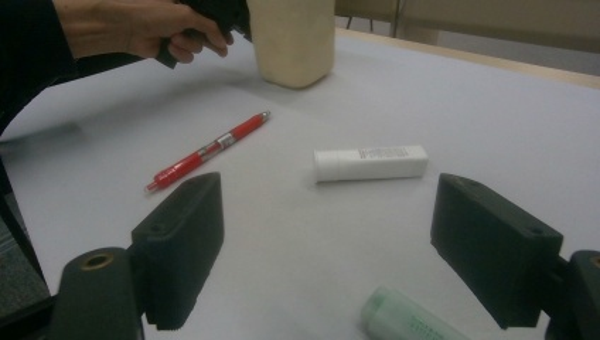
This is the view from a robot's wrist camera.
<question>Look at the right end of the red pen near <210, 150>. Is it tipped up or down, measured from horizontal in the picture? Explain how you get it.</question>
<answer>Ends: right <270, 113>; left <145, 190>
Result: Up.</answer>
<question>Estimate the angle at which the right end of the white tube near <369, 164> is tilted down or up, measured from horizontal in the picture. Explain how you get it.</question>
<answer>Ends: right <428, 161>; left <315, 167>
Result: Up by 3°.</answer>
